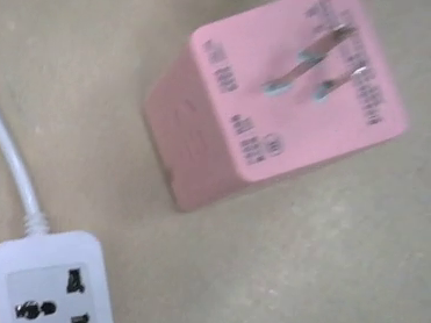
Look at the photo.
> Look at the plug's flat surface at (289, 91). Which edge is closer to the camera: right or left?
left
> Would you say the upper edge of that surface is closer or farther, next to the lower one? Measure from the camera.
farther
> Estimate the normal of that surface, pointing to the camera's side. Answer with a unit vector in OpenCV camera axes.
(0.38, -0.25, -0.89)
